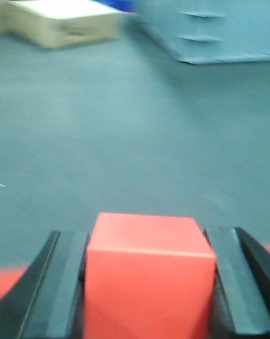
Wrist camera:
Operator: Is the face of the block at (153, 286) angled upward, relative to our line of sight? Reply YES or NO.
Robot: NO
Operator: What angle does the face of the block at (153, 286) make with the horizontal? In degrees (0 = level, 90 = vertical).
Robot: 63°
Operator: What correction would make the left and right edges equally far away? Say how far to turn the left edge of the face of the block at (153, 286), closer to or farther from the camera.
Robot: 0°
